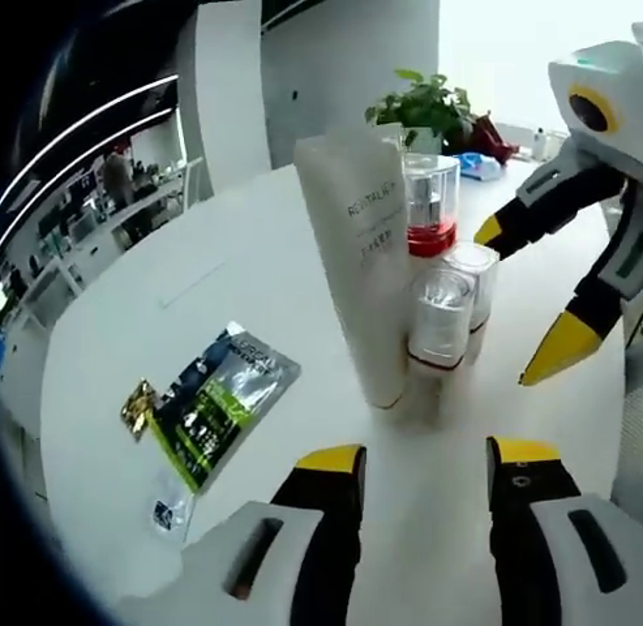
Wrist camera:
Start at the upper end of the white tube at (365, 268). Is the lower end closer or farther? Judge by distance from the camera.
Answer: farther
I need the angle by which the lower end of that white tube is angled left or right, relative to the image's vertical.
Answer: right by 8°
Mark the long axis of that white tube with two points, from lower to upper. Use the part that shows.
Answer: (389, 407) and (350, 129)
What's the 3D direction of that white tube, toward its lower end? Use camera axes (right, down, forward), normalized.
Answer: [0.23, 0.78, 0.59]
